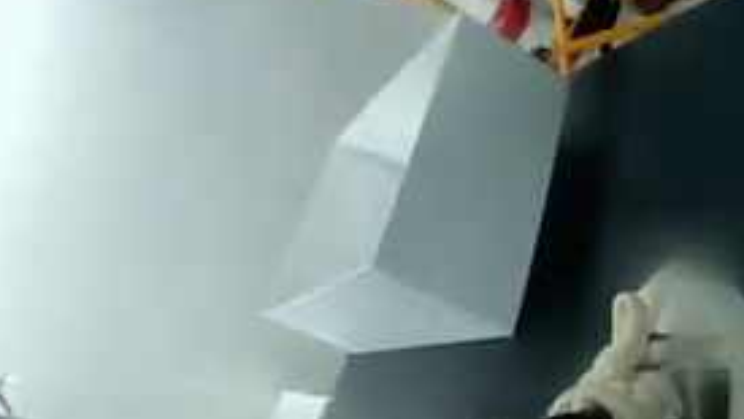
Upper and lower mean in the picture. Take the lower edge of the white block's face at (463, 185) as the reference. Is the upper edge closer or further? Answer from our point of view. further
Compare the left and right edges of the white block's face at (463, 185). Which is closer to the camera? the left edge
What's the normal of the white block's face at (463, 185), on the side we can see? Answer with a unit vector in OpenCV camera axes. [0.39, -0.26, -0.88]
